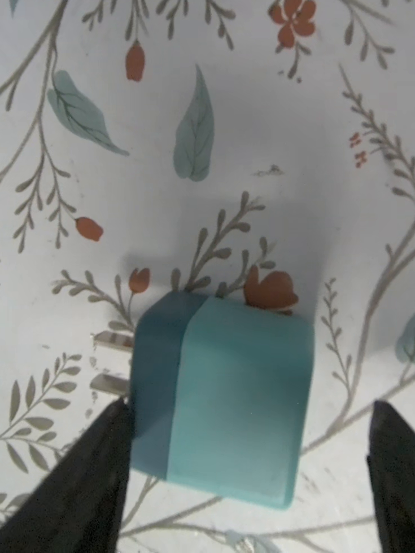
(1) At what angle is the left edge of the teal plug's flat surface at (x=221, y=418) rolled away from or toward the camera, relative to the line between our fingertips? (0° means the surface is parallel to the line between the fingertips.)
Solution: Away by 7 degrees
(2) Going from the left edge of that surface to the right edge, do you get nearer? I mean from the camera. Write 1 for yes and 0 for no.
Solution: 1
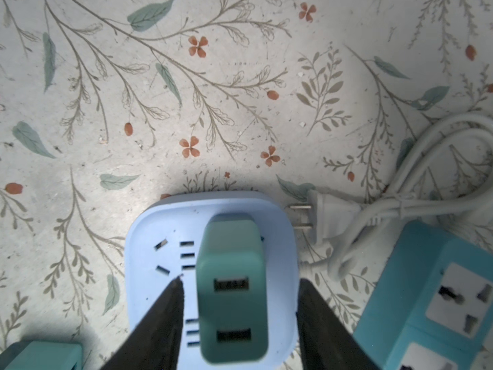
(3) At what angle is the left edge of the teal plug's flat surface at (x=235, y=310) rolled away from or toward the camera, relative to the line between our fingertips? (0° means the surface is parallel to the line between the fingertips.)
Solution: Toward by 1 degree
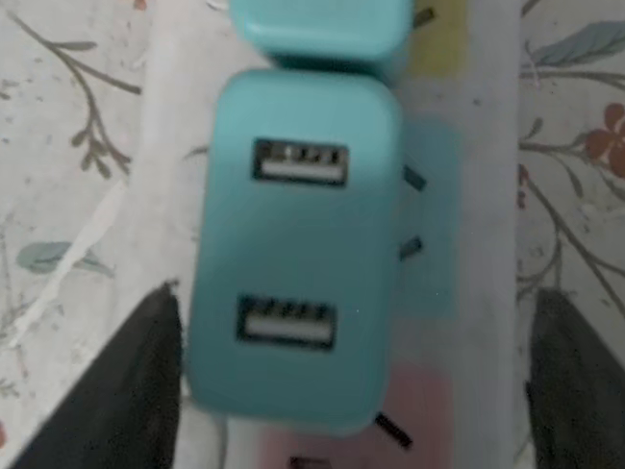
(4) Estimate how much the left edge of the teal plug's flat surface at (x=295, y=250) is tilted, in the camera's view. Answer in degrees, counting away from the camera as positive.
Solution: 7
